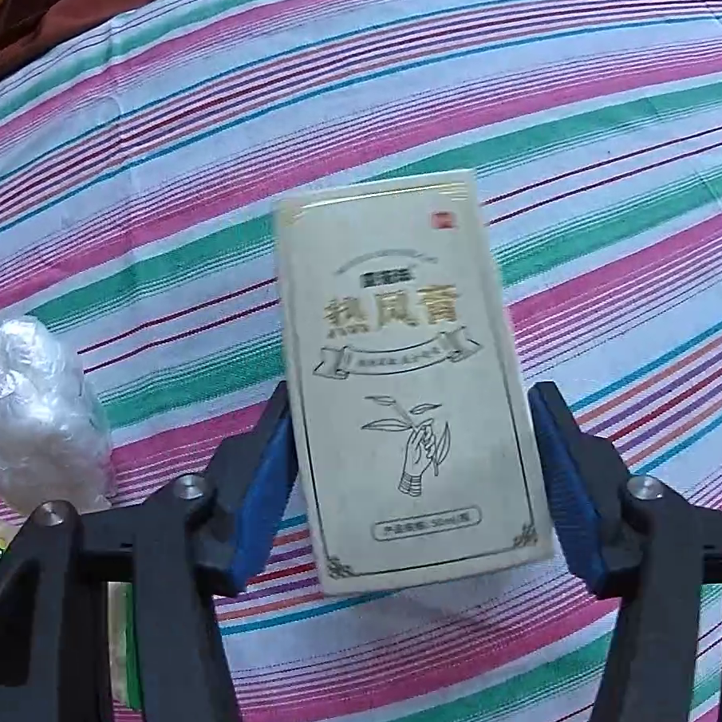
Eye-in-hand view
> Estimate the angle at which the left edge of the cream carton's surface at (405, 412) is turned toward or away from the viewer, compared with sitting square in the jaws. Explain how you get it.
Normal (right, down, forward): x=-0.07, y=-0.12, z=-0.99
Line between the fingertips: x=0.99, y=0.01, z=-0.11
Result: toward by 2°
